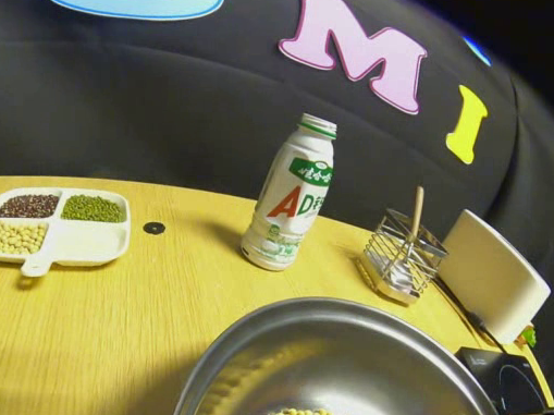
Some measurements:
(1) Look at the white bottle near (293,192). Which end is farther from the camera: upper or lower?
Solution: lower
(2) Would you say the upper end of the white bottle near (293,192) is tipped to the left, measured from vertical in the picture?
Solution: no
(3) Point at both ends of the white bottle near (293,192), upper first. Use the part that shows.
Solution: (320,117) and (260,266)
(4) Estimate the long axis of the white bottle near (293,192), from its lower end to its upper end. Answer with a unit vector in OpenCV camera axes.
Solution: (0.36, -0.91, -0.22)
